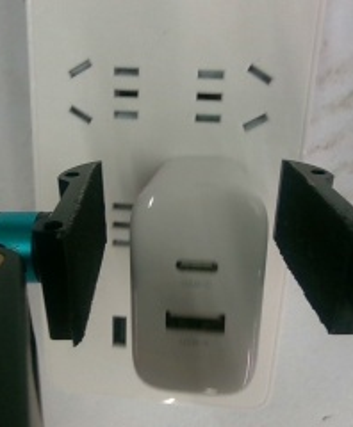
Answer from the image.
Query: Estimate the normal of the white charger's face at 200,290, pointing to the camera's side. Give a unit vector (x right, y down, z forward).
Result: x=-0.02, y=0.29, z=-0.96
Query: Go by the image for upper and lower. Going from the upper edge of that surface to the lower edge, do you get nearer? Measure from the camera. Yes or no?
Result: no
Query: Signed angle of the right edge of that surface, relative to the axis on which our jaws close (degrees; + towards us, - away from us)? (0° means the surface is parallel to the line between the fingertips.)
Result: 4
